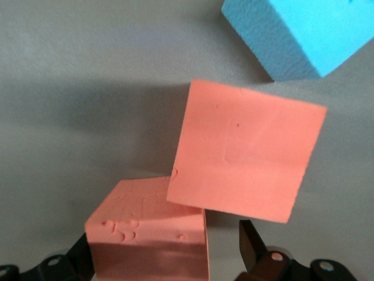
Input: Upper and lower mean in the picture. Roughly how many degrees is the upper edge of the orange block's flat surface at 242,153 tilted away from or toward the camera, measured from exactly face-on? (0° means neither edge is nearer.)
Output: toward by 12°
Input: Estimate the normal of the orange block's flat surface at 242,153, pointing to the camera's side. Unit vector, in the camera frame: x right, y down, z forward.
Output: [-0.03, 0.15, -0.99]
